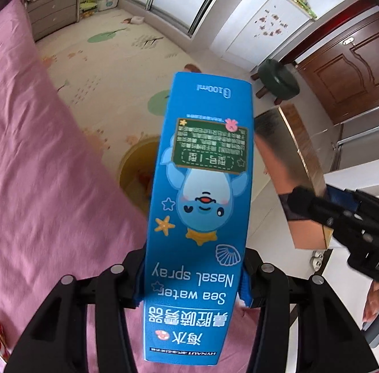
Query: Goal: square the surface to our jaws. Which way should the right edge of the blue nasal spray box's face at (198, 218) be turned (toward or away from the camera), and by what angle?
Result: Turn it toward the camera by 2°.
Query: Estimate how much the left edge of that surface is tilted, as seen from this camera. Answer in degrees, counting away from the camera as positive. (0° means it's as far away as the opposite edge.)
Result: -5
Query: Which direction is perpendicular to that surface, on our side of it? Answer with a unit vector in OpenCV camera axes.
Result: x=0.03, y=-0.12, z=-0.99
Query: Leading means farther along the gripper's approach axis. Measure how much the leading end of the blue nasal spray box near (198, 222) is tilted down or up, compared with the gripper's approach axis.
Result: Up by 70°.
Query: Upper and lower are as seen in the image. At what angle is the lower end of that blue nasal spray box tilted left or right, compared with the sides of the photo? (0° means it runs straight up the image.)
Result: Left by 8°.
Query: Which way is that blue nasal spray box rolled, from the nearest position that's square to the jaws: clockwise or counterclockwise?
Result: Clockwise.
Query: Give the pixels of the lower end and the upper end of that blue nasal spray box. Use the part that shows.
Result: (174, 365) and (216, 74)
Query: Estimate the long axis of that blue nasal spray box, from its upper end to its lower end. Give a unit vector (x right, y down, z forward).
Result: x=-0.14, y=0.98, z=-0.12
